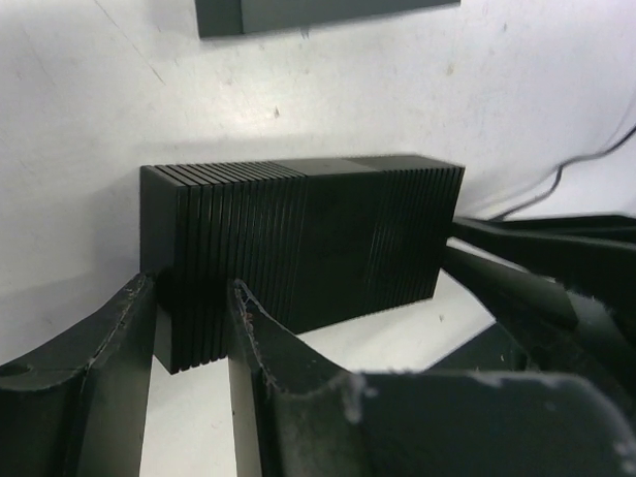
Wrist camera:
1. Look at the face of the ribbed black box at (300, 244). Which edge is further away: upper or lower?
Lower.
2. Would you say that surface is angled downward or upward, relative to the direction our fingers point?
Up.
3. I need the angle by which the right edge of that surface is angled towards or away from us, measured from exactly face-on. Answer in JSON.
{"direction": "away", "degrees": 43}
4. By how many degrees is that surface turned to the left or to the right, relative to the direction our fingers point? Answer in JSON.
{"direction": "right", "degrees": 34}
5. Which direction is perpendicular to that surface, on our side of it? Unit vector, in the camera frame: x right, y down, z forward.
[0.67, 0.31, -0.67]
